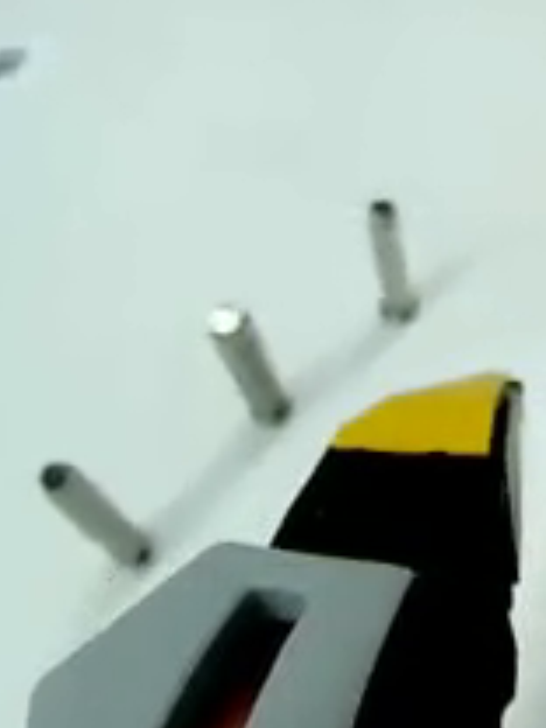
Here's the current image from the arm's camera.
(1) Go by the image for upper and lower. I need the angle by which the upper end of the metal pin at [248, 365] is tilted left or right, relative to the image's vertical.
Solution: 29° left.
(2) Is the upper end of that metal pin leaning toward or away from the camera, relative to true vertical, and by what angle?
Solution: 0°.
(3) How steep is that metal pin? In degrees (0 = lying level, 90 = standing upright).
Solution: 88°.
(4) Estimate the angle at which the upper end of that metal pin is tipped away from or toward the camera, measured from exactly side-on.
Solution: 52° toward.
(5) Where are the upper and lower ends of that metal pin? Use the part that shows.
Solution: [218, 308] and [280, 422]
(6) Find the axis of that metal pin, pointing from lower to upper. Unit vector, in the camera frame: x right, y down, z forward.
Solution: (-0.26, -0.55, -0.79)
